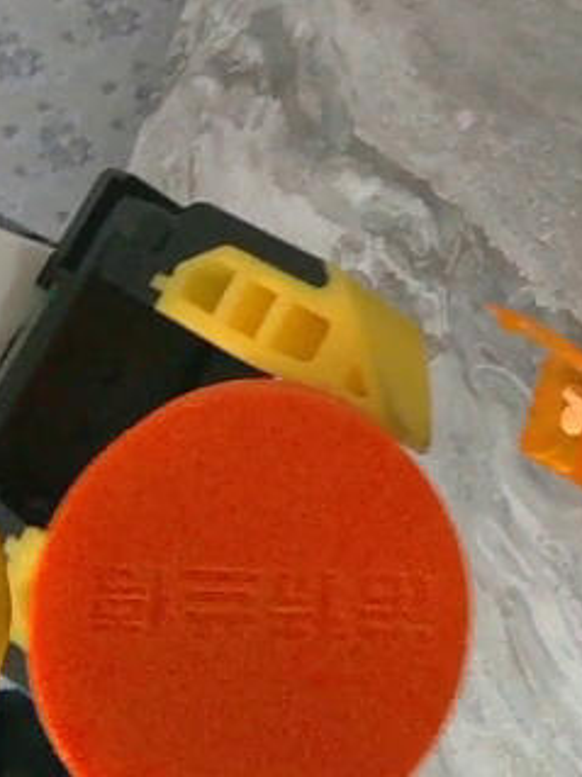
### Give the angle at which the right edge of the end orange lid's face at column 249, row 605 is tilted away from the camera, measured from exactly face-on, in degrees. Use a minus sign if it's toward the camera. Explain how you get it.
Normal (right, down, forward): [0.04, 0.02, -1.00]
Result: 0

